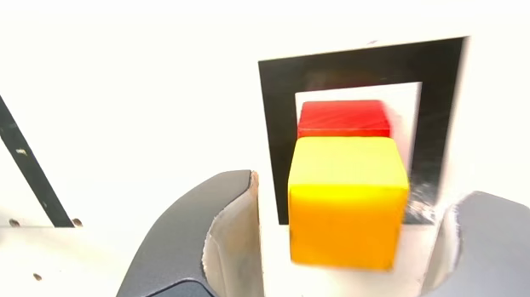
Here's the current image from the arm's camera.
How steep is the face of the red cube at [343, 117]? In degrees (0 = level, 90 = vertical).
89°.
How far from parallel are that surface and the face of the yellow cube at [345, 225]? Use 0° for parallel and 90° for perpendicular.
85°.
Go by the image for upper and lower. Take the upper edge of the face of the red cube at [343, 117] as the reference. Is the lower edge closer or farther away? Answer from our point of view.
Closer.
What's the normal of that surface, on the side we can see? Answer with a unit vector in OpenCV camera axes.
[-0.07, -0.90, -0.43]
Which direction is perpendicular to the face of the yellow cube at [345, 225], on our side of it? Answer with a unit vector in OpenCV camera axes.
[-0.15, 0.36, -0.92]
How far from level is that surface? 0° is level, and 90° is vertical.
3°.
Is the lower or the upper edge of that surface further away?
Lower.
